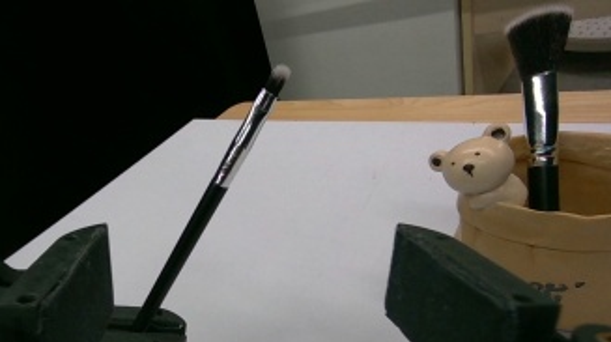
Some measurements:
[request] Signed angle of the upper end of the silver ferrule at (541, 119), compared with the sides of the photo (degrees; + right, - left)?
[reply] -4
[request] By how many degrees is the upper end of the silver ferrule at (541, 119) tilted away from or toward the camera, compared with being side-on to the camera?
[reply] 9 degrees away
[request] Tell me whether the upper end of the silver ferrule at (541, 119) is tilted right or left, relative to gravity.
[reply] left
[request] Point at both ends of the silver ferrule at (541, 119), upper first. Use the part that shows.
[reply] (538, 73) and (544, 164)
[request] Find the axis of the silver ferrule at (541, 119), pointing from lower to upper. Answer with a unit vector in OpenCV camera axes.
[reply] (-0.08, -0.99, 0.12)
